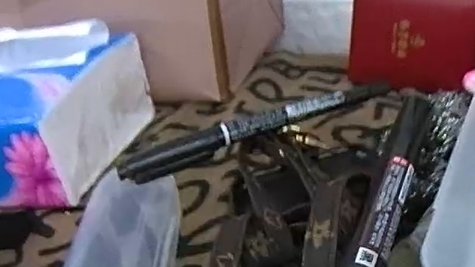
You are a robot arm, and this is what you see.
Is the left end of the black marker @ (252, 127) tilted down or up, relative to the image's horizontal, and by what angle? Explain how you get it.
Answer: Ends: left (119, 178); right (388, 85)
Result: 19 degrees down.
